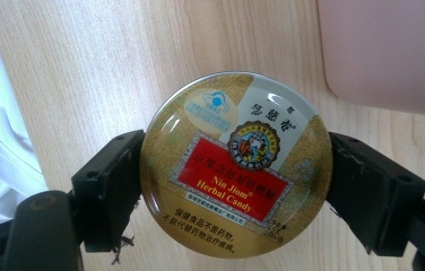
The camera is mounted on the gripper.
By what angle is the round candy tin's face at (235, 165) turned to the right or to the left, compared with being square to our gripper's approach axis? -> 1 degree left
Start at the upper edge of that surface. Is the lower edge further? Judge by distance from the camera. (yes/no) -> yes
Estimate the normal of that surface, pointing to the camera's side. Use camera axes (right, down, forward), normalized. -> [0.01, 0.18, -0.98]
